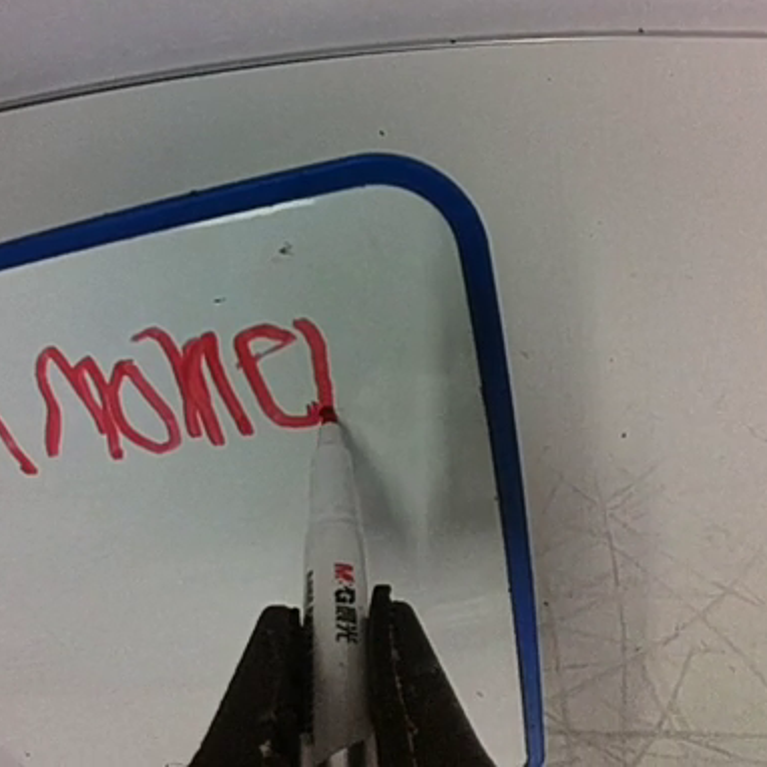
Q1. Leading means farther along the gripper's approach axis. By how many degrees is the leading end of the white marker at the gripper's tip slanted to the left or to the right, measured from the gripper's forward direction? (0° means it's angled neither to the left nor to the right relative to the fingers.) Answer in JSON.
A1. {"direction": "left", "degrees": 1}

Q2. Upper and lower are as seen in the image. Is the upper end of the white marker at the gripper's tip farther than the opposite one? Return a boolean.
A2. true

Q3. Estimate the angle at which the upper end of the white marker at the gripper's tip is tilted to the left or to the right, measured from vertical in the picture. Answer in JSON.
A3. {"direction": "left", "degrees": 2}

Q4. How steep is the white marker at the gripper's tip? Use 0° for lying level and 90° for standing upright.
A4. 33 degrees

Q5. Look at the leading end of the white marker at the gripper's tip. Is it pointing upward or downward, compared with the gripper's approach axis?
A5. down

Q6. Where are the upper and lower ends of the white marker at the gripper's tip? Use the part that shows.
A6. column 330, row 408 and column 343, row 766

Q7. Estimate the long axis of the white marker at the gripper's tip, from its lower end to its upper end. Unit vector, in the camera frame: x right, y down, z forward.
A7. [-0.09, -0.42, 0.90]

